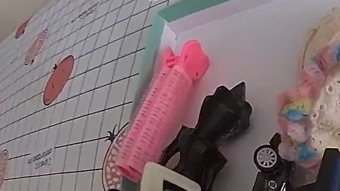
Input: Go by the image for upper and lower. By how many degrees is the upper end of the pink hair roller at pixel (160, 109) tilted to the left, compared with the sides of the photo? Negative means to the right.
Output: -26
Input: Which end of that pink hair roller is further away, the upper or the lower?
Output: the upper end
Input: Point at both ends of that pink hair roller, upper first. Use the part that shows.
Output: (197, 41) and (129, 179)
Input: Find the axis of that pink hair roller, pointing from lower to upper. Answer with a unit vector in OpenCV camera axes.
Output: x=0.40, y=-0.72, z=0.56
